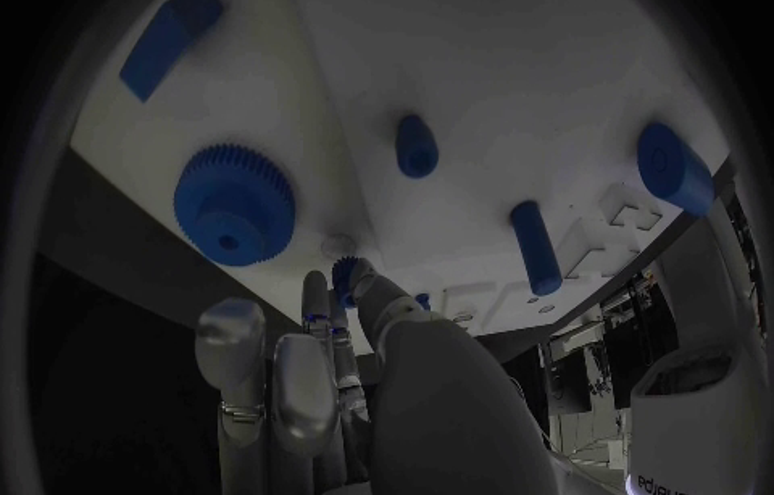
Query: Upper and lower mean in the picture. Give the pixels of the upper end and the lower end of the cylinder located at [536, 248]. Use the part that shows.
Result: [520, 203] and [549, 293]
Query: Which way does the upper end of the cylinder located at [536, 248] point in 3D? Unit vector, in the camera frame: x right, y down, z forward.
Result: x=-0.15, y=-0.84, z=0.53
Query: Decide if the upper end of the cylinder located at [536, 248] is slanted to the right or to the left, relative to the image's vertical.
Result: left
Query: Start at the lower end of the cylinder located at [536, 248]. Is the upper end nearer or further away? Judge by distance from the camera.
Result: further away
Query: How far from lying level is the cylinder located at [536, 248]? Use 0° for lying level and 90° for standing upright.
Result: 86 degrees
